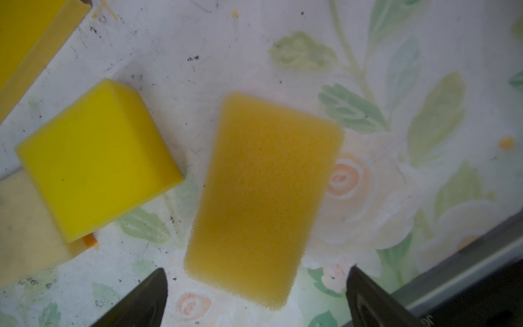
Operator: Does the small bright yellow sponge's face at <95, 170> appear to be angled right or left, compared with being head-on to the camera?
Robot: left
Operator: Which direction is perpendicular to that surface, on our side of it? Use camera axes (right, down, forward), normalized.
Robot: [-0.11, 0.12, -0.99]
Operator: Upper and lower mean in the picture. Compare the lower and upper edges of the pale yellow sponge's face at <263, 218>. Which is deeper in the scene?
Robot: lower
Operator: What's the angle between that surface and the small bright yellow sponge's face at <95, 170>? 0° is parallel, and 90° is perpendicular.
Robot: 1°
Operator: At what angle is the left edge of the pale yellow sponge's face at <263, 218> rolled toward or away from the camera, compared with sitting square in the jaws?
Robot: 8° away
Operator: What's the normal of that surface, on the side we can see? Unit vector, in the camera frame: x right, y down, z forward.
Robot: [-0.11, 0.10, -0.99]
